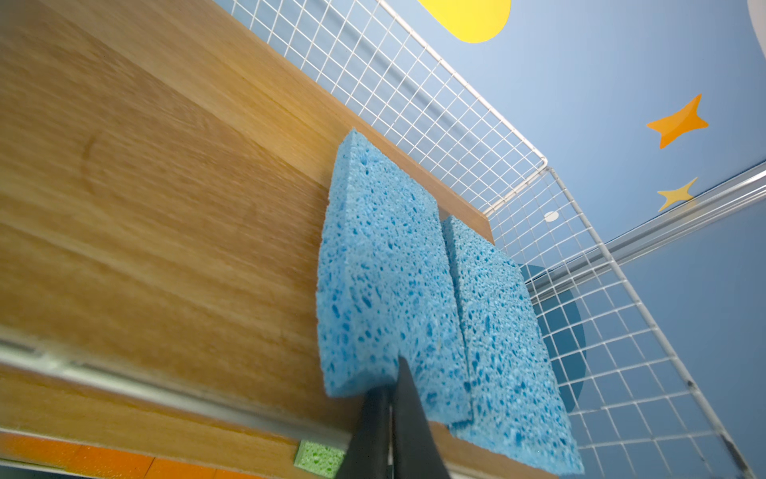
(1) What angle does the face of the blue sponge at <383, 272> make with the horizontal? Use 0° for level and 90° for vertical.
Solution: 8 degrees
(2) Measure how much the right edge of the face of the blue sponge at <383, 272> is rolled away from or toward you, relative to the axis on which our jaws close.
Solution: 44 degrees away from me
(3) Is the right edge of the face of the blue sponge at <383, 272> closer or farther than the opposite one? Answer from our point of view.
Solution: farther
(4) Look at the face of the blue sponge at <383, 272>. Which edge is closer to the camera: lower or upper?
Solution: the lower edge
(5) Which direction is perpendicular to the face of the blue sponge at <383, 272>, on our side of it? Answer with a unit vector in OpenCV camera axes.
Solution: x=0.69, y=-0.46, z=-0.56
